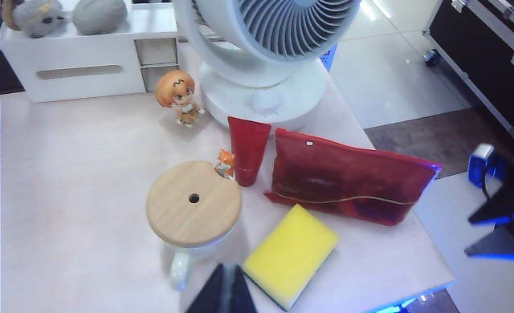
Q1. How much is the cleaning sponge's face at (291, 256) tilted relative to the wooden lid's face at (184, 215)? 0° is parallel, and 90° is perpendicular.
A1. 1 degree.

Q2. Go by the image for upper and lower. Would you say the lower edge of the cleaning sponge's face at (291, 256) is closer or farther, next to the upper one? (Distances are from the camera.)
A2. Closer.

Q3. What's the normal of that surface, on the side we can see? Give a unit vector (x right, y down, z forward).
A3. [0.08, -0.55, -0.83]

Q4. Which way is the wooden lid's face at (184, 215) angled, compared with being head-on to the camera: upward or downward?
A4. Up.

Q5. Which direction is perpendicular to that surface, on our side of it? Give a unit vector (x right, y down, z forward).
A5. [0.07, -0.56, -0.82]

